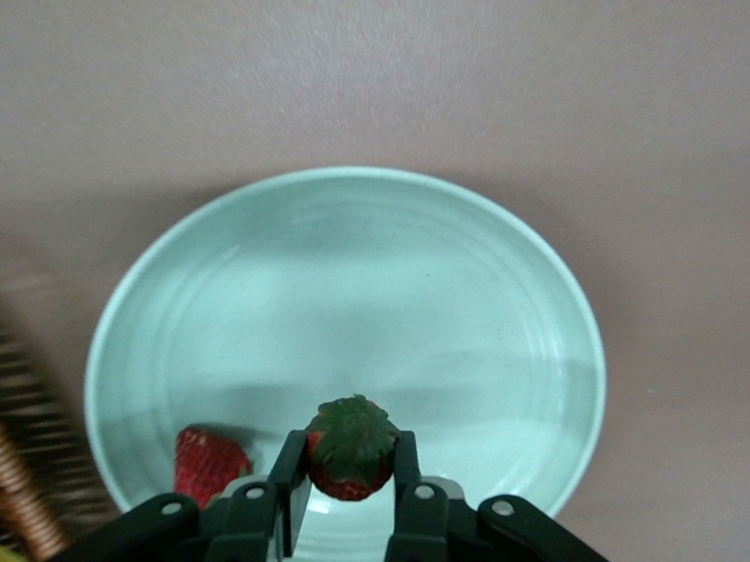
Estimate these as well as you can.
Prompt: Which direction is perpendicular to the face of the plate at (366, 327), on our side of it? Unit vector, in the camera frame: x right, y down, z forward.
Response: [0.06, 0.30, -0.95]

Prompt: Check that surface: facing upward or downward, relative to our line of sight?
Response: down

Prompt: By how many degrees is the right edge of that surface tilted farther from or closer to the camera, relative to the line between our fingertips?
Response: 4 deg farther

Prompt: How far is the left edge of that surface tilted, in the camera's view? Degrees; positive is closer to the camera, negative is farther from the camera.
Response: 3

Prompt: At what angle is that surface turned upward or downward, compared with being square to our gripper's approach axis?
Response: 13 deg down

